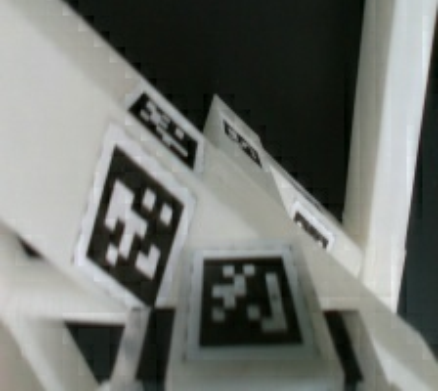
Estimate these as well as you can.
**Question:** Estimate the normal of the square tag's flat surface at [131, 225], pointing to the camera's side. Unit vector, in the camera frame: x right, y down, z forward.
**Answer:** x=0.00, y=0.31, z=-0.95

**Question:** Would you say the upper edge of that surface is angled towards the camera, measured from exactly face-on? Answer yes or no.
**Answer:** yes

